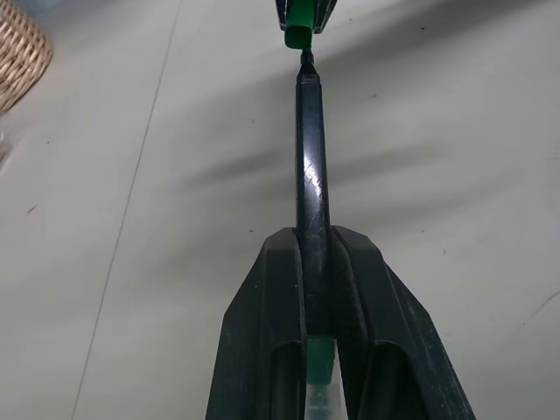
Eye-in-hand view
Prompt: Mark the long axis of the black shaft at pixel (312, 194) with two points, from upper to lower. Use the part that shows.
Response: (306, 51) and (318, 334)

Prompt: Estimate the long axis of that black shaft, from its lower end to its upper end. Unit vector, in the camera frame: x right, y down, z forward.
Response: (0.00, -0.91, 0.41)

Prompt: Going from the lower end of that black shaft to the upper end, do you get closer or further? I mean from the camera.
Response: further

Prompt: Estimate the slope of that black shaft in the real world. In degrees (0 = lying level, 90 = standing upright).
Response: 7 degrees

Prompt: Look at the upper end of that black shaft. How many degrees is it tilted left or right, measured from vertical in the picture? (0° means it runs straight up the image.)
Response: left by 3 degrees

